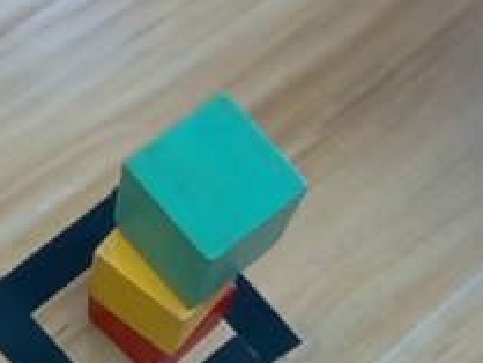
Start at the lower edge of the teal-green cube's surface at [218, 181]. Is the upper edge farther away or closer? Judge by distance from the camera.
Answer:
farther away
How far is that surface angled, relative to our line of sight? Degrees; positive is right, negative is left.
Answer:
10
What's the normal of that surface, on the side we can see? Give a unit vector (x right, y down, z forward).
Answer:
x=0.17, y=-0.48, z=-0.86
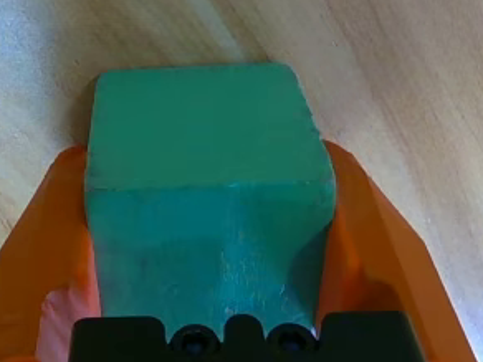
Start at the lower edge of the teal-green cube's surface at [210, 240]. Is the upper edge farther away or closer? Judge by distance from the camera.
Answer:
closer
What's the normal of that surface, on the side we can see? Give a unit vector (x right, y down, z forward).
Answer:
x=0.11, y=0.57, z=-0.82
